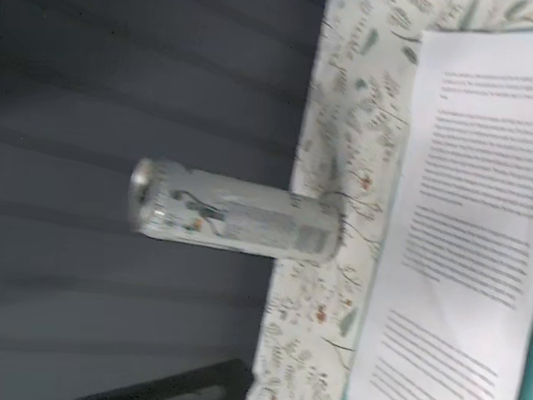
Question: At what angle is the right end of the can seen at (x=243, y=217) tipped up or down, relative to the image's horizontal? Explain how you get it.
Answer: Ends: right (x=339, y=238); left (x=127, y=192)
Result: 12 degrees down

